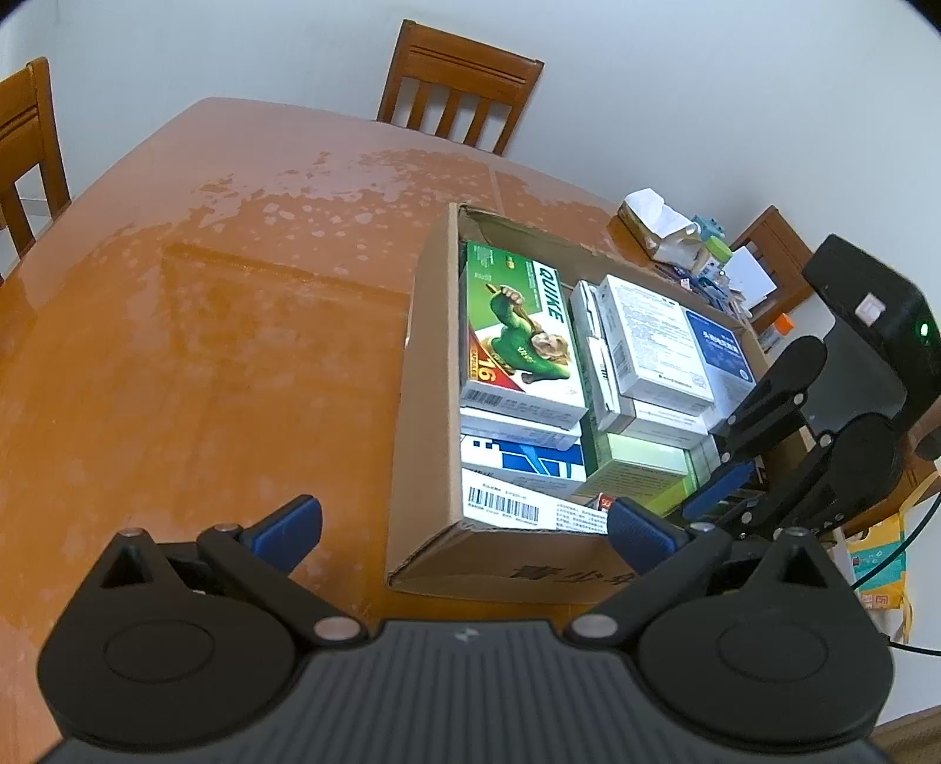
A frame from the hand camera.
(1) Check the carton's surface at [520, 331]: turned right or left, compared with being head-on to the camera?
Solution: Right
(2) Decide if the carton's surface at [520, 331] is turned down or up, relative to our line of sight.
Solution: Up
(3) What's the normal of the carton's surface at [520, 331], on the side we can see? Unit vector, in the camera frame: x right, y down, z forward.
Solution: x=0.37, y=-0.58, z=-0.72
